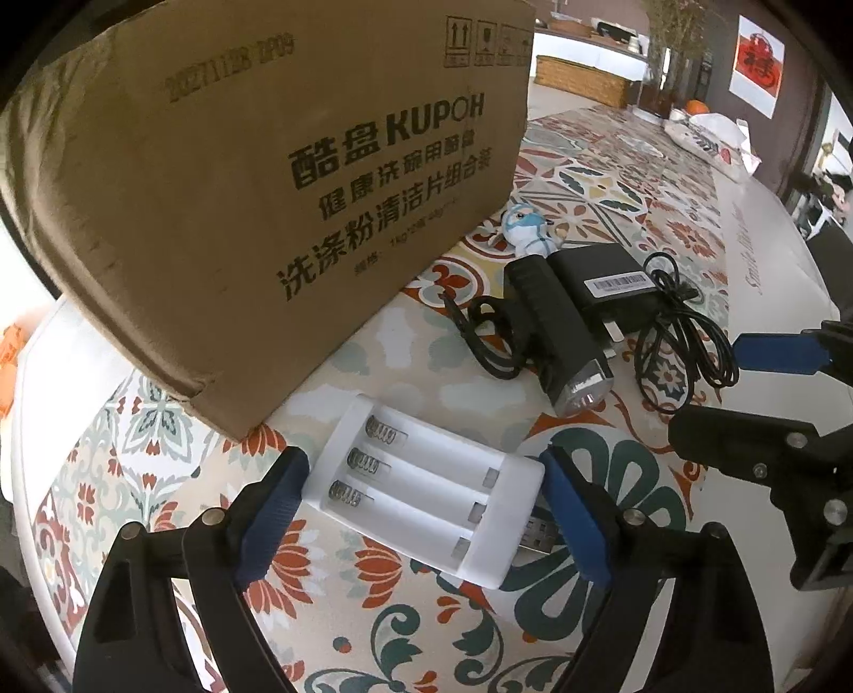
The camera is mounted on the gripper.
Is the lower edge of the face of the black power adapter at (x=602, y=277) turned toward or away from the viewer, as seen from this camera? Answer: Toward.
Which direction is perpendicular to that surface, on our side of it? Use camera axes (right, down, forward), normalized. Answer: x=-0.17, y=-0.62, z=-0.76
